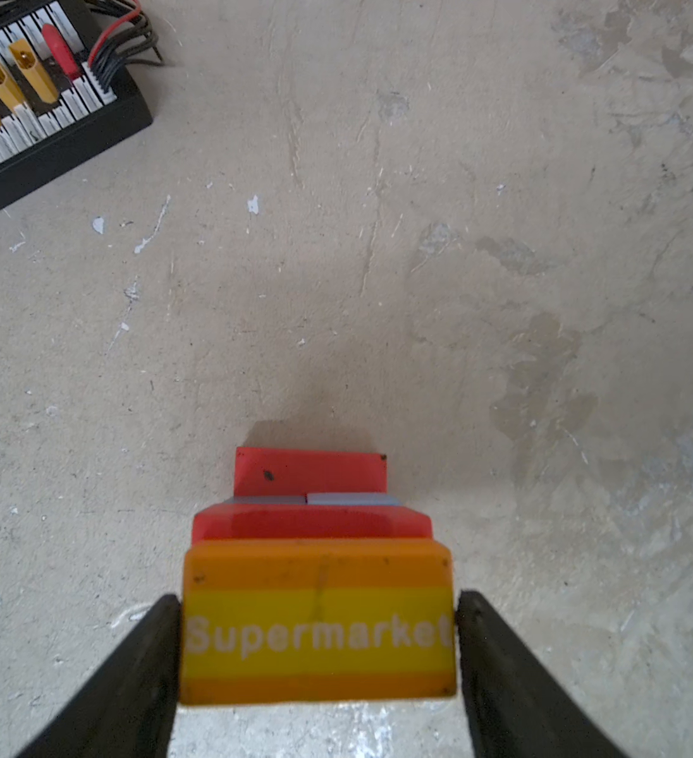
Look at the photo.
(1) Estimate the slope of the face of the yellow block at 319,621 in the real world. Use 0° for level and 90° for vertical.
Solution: 8°.
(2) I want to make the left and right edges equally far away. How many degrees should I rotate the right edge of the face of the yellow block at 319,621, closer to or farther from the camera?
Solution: Turn it 3° closer to the camera.
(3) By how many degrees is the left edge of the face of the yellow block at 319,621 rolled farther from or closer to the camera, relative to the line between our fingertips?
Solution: 3° closer to the camera.
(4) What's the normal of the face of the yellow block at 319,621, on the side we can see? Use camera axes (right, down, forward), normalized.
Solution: (0.12, -0.31, -0.94)
